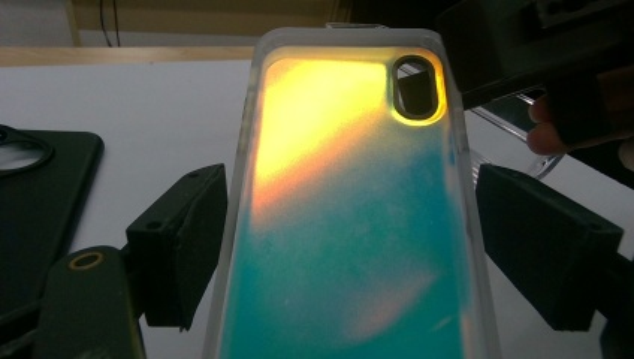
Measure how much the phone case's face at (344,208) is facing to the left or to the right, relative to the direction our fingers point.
To the left by 2°

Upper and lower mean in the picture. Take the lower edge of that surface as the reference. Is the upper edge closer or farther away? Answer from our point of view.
Farther away

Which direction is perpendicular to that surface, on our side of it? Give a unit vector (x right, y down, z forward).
(-0.02, -0.42, -0.91)

